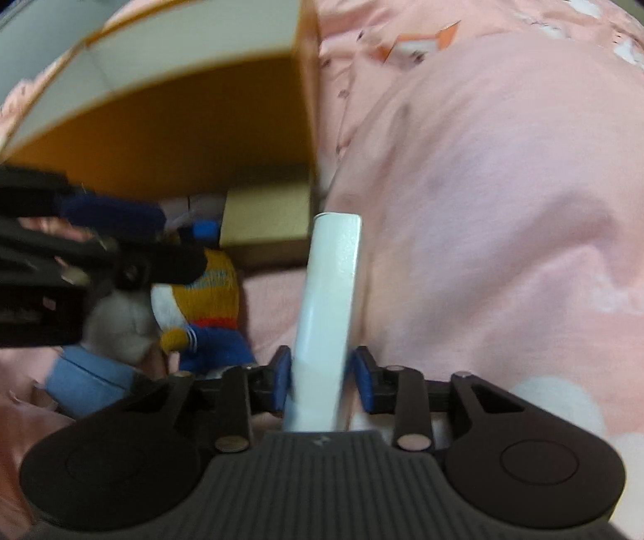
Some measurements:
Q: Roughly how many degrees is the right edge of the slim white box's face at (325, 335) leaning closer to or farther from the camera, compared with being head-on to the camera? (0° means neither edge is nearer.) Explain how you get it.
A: Normal (right, down, forward): (-0.12, -0.28, -0.95)
Result: 6° closer
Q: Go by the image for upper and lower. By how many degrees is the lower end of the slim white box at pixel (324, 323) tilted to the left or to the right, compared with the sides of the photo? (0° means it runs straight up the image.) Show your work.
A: Ends: lower (310, 434); upper (337, 212)
Result: 7° left
